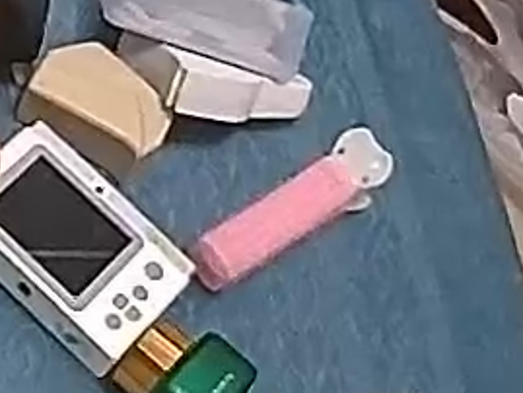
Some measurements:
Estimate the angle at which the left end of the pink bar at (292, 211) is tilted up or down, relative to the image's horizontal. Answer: down by 34°
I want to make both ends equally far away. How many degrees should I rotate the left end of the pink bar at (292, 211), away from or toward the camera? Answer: turn it away from the camera by 37°
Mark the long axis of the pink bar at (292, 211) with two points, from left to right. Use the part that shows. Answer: (196, 274) and (387, 147)
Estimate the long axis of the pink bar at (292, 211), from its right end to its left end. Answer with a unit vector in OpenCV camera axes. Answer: (-0.70, 0.42, -0.58)
